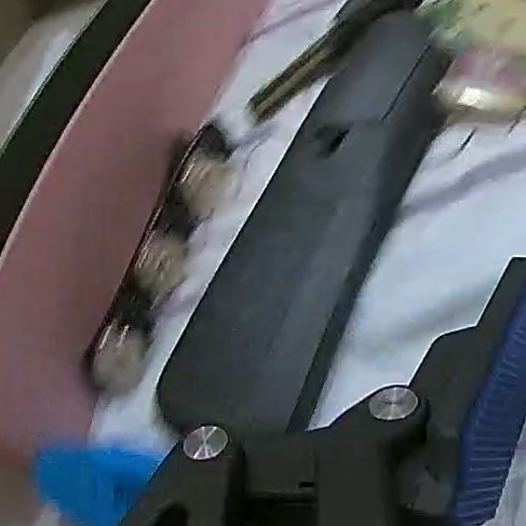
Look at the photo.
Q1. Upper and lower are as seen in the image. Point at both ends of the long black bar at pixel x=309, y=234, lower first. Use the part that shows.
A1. x=216, y=460 and x=428, y=17

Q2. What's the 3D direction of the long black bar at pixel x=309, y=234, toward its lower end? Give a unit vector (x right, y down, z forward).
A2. [-0.45, 0.84, -0.31]

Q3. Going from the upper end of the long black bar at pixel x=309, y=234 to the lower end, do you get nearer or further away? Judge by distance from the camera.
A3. nearer

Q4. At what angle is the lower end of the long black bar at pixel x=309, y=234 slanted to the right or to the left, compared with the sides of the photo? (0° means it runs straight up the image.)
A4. 26° to the left

